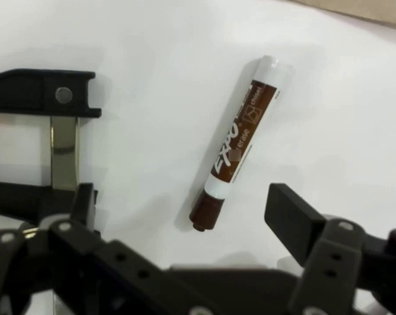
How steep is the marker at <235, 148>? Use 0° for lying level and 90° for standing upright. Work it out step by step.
Ends: lower <197, 230>; upper <277, 58>
Axis, upper to lower (right, down, forward): [-0.38, 0.90, 0.21]
Up: [0.20, 0.32, -0.92]
Result: 1 deg
